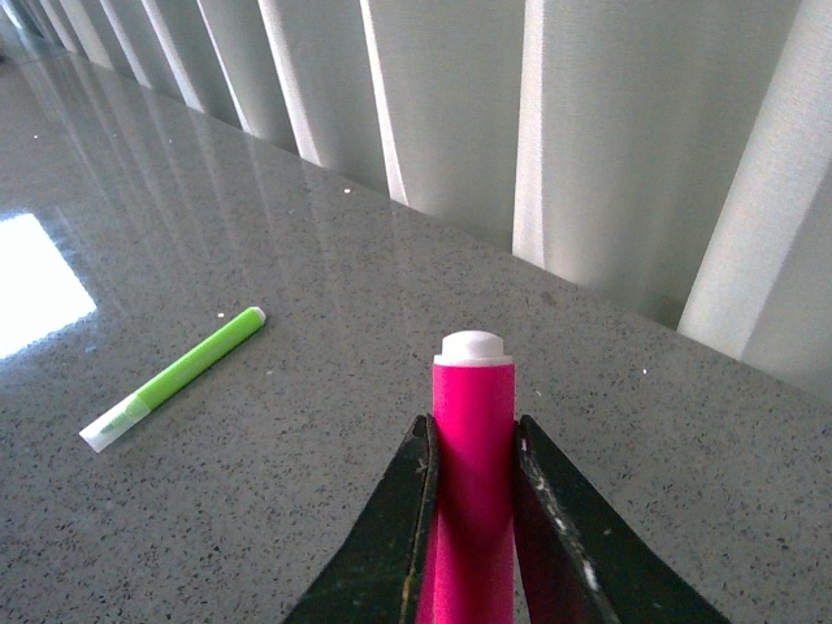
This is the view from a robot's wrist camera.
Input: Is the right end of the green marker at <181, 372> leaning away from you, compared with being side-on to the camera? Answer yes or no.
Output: Yes
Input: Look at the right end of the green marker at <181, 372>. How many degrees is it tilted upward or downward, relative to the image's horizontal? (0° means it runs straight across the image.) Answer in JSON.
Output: {"direction": "up", "degrees": 37}
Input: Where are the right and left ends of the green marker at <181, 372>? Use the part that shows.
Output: <262, 311> and <88, 443>
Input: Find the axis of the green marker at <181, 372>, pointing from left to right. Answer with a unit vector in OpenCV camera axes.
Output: x=0.60, y=-0.57, z=0.56
